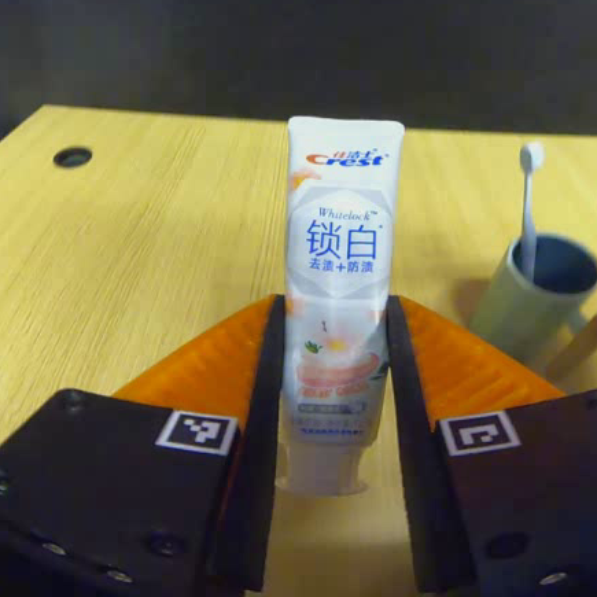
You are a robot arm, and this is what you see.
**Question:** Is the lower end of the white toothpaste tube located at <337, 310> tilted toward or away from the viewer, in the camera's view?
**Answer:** Away.

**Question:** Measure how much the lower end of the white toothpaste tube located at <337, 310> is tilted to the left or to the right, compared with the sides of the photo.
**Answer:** 3 degrees left.

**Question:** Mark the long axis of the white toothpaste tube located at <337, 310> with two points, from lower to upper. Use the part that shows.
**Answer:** <328, 495> and <345, 118>

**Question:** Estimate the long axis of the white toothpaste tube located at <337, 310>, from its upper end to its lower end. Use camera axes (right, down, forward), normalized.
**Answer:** (-0.04, 0.97, 0.23)

